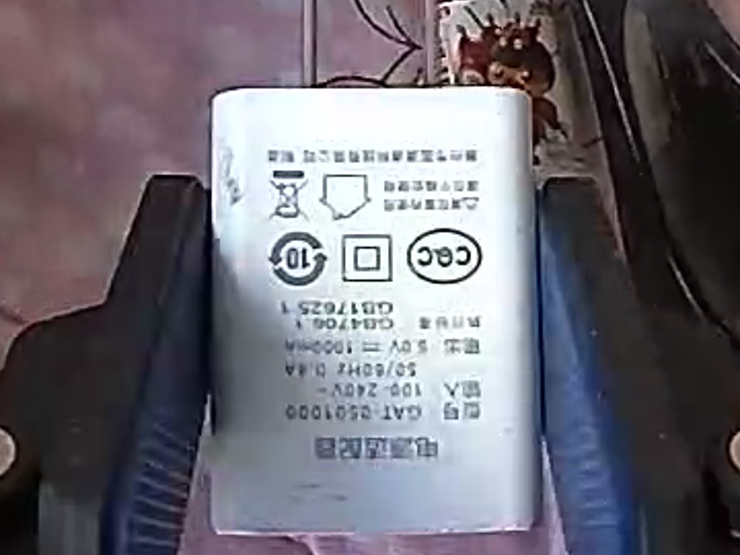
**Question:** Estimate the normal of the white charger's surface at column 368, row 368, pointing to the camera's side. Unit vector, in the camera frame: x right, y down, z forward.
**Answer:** (-0.02, 0.08, -1.00)

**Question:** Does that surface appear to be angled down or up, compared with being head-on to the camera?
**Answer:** Down.

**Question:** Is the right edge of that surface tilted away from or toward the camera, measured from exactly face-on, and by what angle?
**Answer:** 1 deg toward the camera.

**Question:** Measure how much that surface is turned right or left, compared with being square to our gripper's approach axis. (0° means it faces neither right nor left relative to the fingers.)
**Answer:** 3 deg left.

